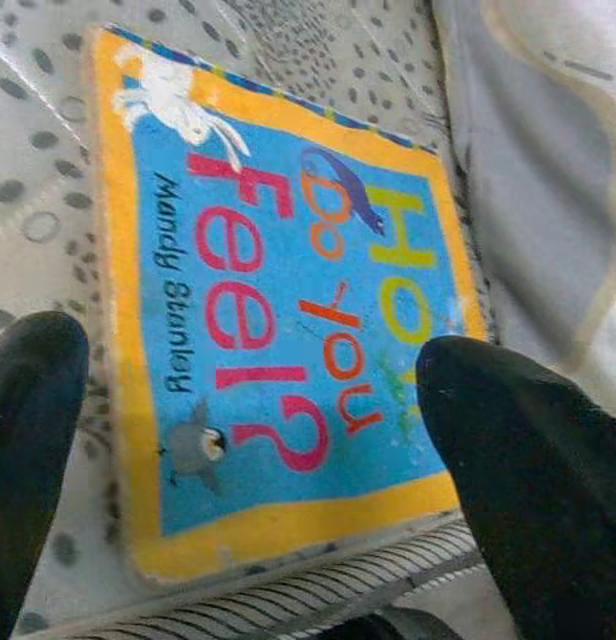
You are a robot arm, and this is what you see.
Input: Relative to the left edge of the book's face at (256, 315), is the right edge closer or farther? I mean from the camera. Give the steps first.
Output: Normal (right, down, forward): (0.67, -0.26, -0.69)
Result: farther
